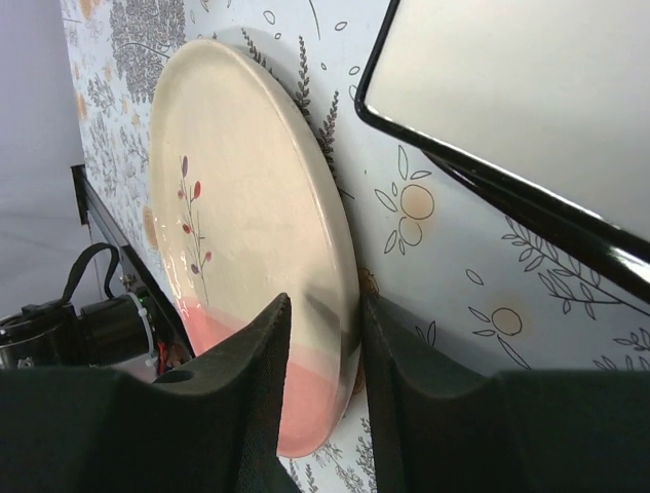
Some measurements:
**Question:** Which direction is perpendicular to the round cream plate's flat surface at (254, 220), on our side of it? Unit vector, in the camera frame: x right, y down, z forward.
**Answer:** [-0.77, 0.21, -0.60]

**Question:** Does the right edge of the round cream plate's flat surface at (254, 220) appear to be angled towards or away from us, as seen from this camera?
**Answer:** towards

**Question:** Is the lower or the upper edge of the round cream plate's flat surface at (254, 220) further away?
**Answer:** lower

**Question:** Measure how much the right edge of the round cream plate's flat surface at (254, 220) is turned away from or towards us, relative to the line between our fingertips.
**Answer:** towards by 50 deg

